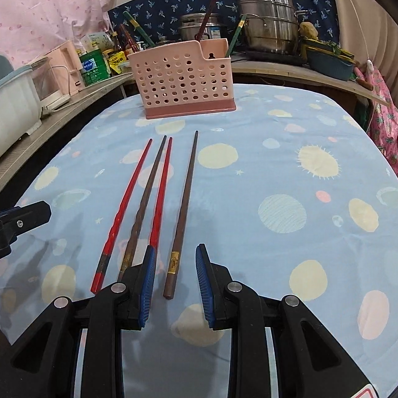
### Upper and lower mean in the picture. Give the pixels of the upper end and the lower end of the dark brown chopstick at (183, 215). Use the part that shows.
(197, 130) and (167, 299)

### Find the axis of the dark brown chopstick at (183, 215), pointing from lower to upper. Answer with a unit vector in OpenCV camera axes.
x=0.08, y=-0.74, z=0.66

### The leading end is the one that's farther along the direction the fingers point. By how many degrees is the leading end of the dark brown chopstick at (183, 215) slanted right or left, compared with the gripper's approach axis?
11° right

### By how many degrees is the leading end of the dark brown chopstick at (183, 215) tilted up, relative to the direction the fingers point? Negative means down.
36

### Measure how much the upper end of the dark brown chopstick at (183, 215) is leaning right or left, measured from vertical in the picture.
10° right

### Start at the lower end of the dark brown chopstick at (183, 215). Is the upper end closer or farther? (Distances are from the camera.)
farther

